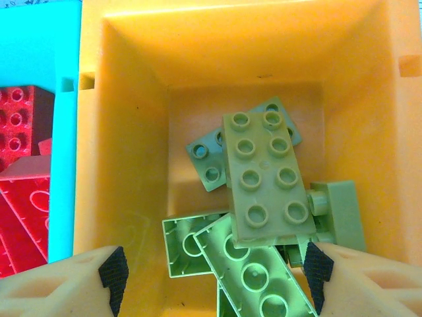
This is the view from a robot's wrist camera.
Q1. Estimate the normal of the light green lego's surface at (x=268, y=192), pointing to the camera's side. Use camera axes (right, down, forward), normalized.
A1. x=-0.06, y=-0.46, z=-0.88

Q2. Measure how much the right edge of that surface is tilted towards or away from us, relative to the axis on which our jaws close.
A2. 3° towards

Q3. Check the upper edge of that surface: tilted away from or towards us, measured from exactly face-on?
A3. away

